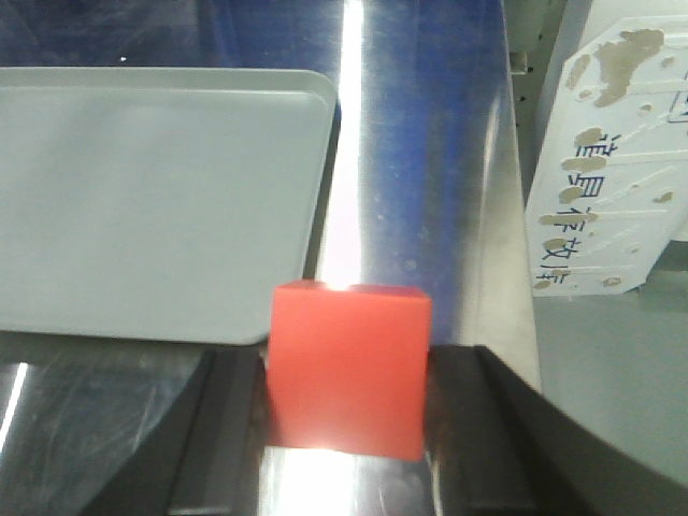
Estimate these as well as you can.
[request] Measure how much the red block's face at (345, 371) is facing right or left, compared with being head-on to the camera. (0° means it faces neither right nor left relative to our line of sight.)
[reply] Left by 4°.
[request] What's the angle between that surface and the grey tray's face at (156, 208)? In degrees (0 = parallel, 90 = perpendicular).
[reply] 35°.
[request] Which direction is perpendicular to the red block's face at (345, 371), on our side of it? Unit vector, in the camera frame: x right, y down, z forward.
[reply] [-0.07, 0.01, -1.00]
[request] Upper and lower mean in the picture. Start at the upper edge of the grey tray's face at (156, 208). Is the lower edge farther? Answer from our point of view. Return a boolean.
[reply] False
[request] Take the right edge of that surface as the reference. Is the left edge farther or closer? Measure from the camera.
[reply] Farther.
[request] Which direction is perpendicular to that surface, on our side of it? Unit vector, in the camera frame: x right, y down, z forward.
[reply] [-0.07, -0.57, -0.82]
